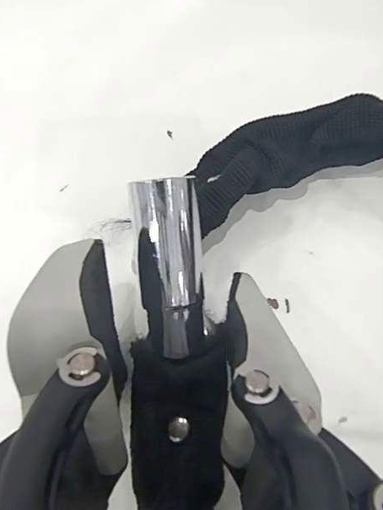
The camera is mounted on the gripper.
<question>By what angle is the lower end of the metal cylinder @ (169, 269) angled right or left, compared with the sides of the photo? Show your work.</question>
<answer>Ends: lower (180, 358); upper (159, 178)
Result: 7 degrees right</answer>
